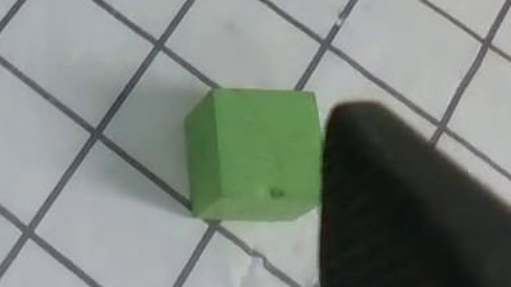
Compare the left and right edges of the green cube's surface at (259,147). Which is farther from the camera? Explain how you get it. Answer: Normal (right, down, forward): [0.32, -0.26, -0.91]
Result: The right edge.
